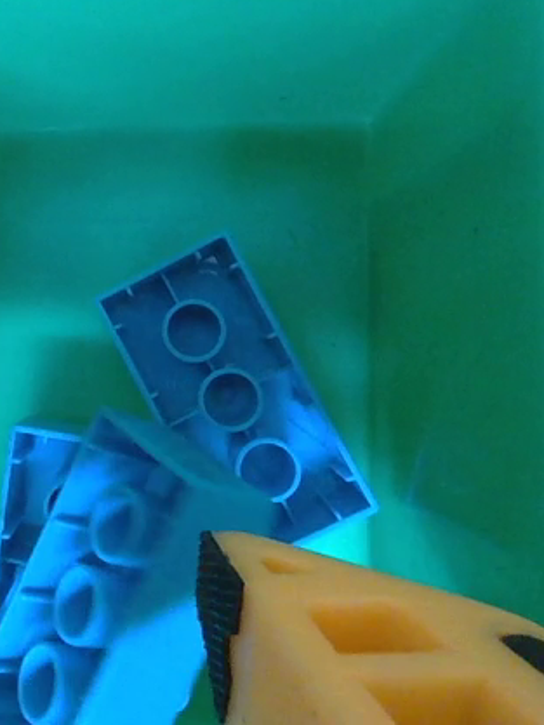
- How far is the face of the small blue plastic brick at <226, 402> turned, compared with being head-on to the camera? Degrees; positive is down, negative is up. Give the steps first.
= Normal (right, down, forward): x=0.14, y=0.02, z=-0.99
Result: 4
